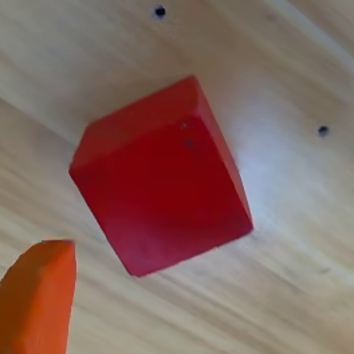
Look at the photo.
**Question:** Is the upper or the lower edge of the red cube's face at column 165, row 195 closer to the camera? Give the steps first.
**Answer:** Normal (right, down, forward): (-0.01, 0.39, -0.92)
Result: Upper.

